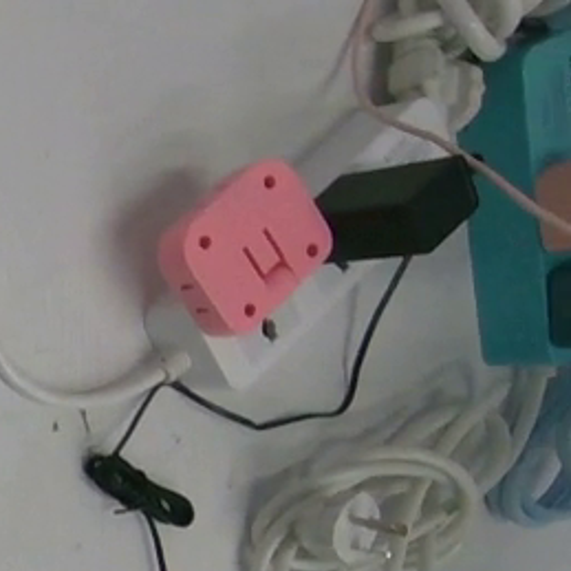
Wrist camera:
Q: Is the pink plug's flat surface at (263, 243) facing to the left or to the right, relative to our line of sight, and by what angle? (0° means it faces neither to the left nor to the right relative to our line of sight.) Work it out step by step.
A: Normal (right, down, forward): [0.70, -0.12, -0.71]
Result: Right by 44°
